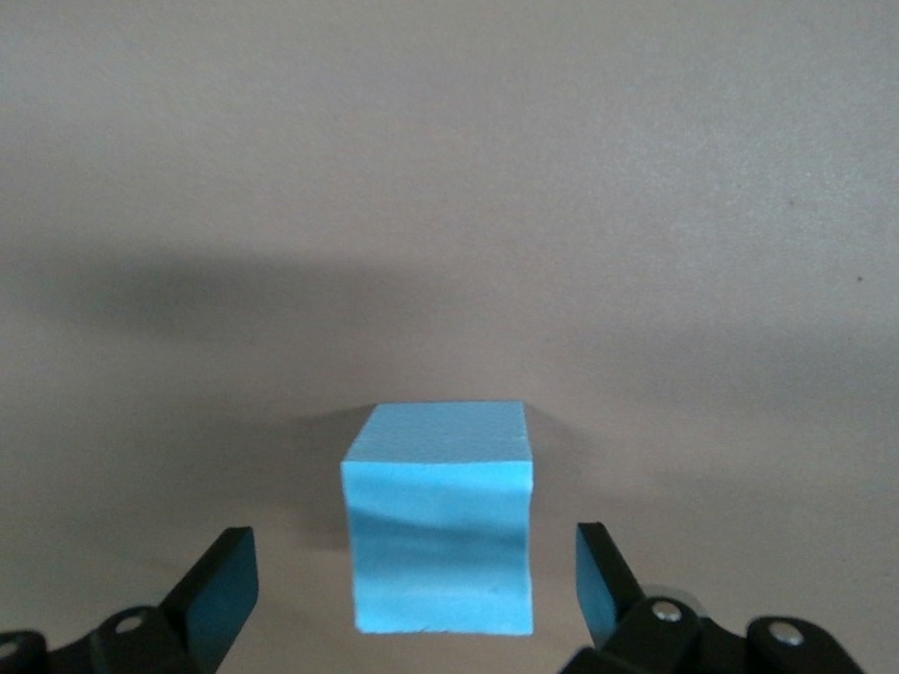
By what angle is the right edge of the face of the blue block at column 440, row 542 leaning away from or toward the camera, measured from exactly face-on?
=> toward the camera by 6 degrees
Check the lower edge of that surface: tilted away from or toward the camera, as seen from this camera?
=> away from the camera
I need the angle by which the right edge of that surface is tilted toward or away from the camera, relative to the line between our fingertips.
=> toward the camera by 5 degrees
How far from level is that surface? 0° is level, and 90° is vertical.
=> 3 degrees
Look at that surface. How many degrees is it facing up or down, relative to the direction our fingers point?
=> down by 2 degrees
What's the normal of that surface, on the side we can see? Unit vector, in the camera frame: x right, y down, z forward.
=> x=-0.08, y=0.15, z=-0.99
